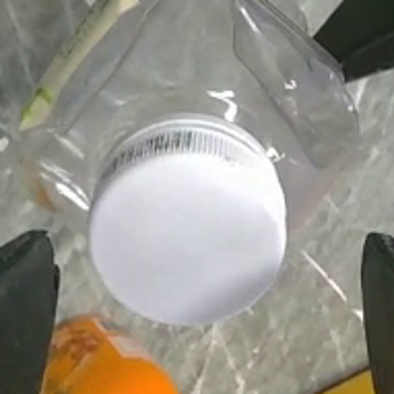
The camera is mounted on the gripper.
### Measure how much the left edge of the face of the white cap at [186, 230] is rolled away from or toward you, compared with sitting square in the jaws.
0°

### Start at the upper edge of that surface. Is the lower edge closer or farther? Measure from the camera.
farther

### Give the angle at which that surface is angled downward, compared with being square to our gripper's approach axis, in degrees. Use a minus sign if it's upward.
-29

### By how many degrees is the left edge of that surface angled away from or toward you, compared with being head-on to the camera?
away by 5°

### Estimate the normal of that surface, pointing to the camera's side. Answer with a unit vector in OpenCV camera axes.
x=-0.06, y=0.41, z=-0.91

